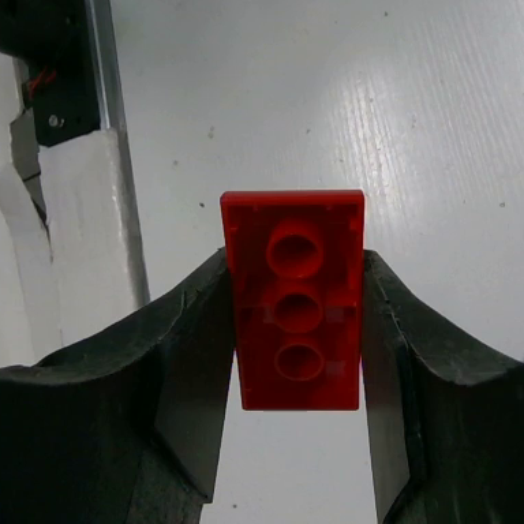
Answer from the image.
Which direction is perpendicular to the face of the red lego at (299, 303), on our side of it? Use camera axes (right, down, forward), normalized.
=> [-0.13, 0.53, -0.84]
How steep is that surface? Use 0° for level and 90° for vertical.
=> 36°
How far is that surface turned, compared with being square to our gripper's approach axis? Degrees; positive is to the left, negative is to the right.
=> 2
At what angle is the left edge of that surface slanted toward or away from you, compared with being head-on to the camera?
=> 5° away from me
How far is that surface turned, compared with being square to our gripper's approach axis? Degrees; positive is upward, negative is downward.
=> 25
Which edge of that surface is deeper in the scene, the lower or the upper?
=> The lower edge
